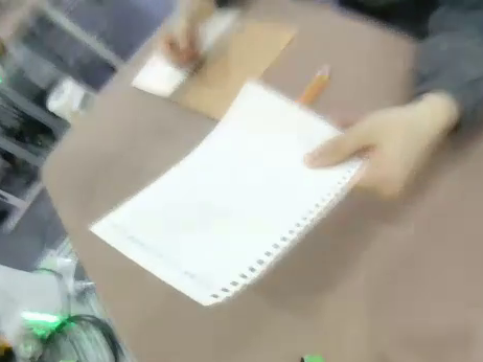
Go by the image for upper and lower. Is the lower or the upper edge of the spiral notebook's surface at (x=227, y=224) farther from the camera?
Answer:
upper
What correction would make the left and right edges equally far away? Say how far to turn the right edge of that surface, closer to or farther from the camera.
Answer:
turn it 6° farther from the camera
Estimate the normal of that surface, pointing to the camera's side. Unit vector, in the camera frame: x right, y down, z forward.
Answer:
x=-0.05, y=-0.77, z=-0.63
